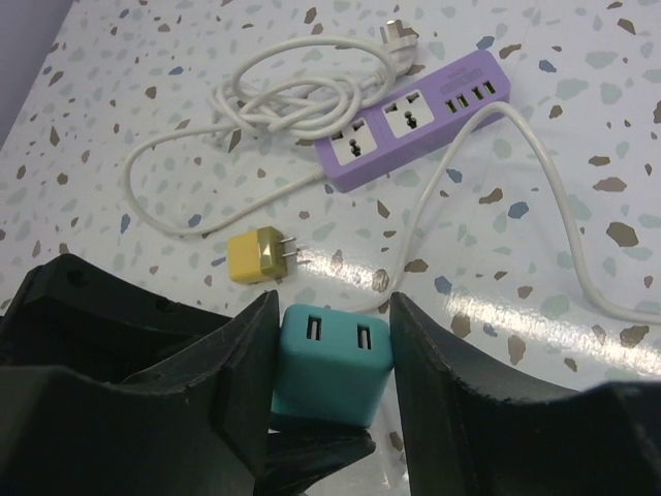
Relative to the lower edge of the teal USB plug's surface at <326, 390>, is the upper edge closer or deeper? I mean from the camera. Closer.
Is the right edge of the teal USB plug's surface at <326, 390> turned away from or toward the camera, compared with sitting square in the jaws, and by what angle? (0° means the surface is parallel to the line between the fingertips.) Away by 2°.
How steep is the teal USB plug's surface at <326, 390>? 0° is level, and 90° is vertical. 44°.
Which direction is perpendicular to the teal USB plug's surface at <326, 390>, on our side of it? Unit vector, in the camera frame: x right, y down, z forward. x=0.02, y=0.41, z=-0.91
